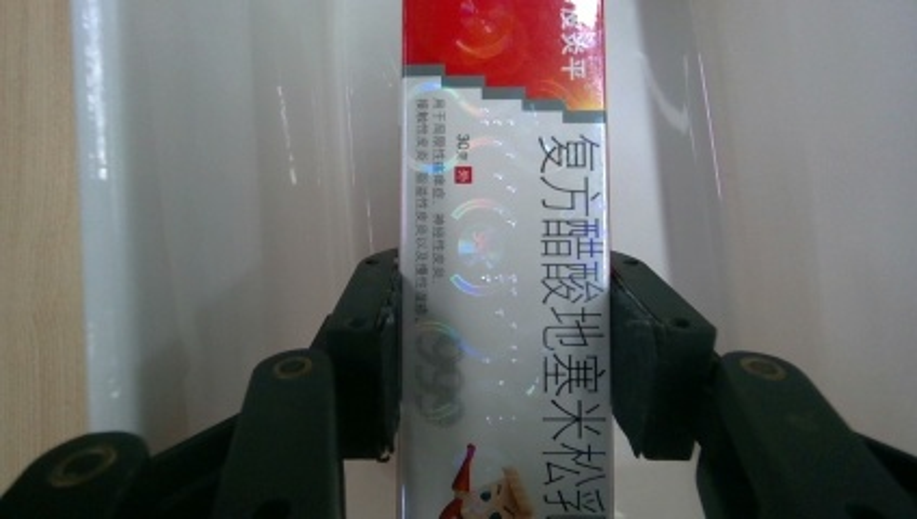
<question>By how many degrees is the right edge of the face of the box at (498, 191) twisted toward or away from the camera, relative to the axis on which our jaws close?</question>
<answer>0 degrees</answer>
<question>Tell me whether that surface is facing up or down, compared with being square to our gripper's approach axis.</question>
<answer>Up</answer>
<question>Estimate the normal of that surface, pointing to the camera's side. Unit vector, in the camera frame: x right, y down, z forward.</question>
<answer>(0.01, -0.02, -1.00)</answer>
